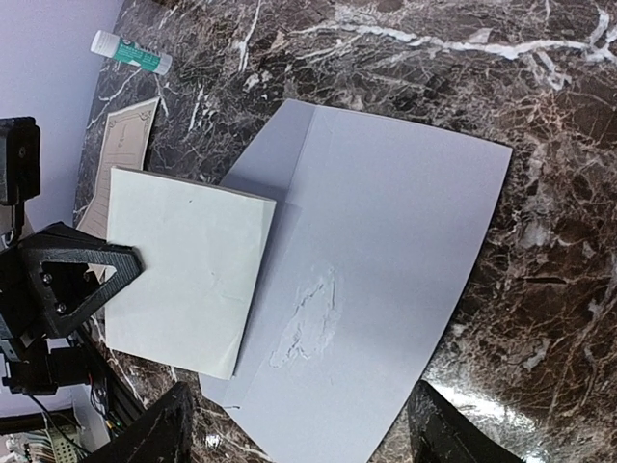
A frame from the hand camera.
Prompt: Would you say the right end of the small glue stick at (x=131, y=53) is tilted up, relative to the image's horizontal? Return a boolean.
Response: False

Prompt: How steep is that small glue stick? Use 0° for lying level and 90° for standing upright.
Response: 89 deg

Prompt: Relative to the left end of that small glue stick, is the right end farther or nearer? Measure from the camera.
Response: Farther

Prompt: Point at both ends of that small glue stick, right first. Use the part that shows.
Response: (x=169, y=67) and (x=94, y=39)

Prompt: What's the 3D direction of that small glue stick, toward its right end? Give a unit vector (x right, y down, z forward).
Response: x=0.60, y=0.08, z=0.80

